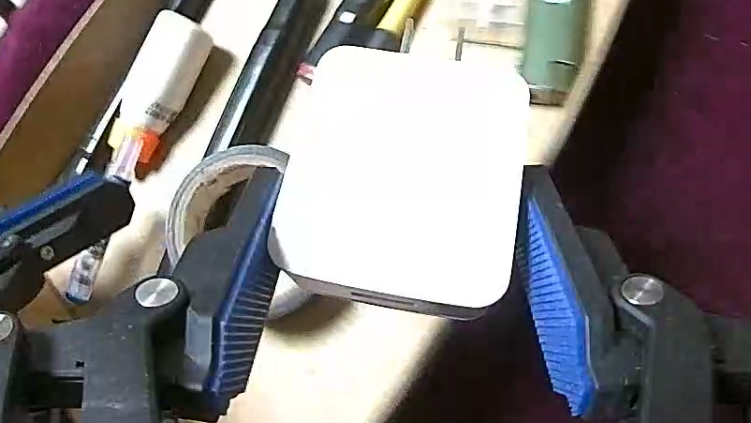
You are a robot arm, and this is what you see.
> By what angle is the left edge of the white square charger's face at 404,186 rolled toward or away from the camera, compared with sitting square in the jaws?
Away by 3°
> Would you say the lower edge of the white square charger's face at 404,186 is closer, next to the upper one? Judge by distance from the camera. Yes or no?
Yes
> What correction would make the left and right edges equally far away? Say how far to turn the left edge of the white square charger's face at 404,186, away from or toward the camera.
Turn it toward the camera by 2°
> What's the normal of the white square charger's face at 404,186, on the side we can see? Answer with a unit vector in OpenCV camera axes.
[-0.07, -0.24, -0.97]
